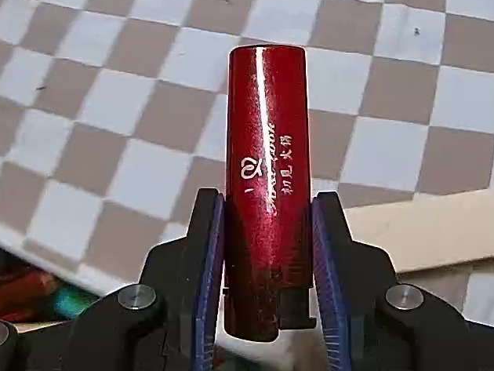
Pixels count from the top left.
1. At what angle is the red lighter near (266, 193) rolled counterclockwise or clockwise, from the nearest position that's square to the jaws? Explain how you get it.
Ends: upper (267, 45); lower (265, 340)
Axis, lower to upper (right, down, forward): x=0.01, y=-1.00, z=0.09
Fingers: x=0.04, y=-0.46, z=0.89
Result: 0°
